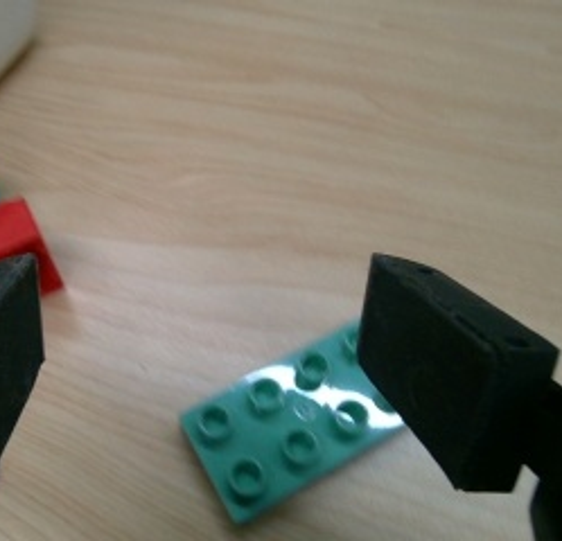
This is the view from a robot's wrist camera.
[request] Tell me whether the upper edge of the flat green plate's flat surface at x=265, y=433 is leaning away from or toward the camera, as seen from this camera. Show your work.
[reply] Normal (right, down, forward): (0.16, -0.49, -0.86)
Result: away
